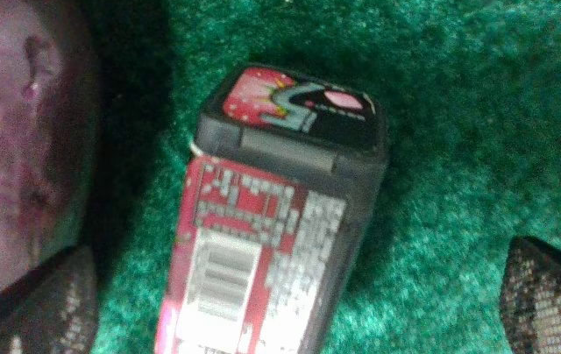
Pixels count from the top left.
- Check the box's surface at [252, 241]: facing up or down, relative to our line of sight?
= down
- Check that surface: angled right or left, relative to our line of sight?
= left
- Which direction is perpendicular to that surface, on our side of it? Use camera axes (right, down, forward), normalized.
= x=-0.13, y=0.45, z=-0.88
